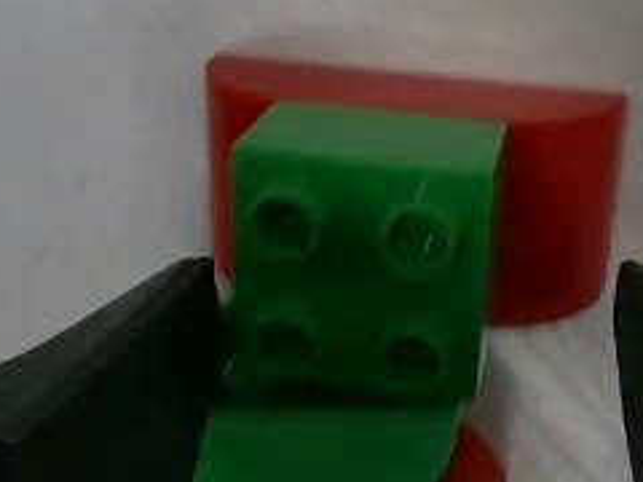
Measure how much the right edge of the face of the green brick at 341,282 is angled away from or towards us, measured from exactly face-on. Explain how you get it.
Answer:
Normal (right, down, forward): [-0.15, 0.42, -0.90]
Result: Towards by 9 degrees
